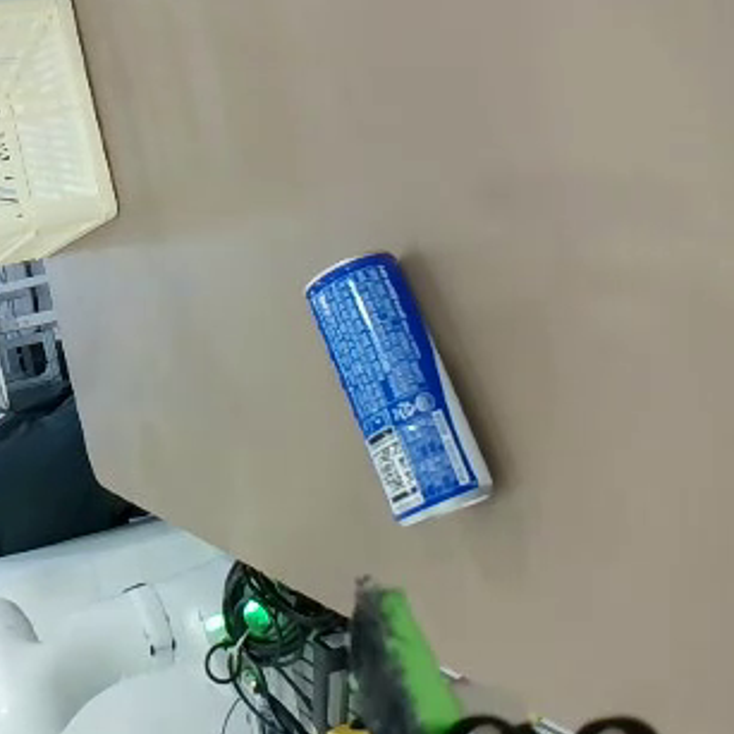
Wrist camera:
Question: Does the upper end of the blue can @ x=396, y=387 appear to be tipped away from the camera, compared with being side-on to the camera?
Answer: Yes.

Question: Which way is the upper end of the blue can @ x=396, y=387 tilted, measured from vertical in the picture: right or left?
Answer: Left.

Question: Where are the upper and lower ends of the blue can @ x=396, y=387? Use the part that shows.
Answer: x=345, y=260 and x=444, y=515

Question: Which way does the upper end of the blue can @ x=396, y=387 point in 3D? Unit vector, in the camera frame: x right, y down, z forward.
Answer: [-0.36, -0.91, 0.22]

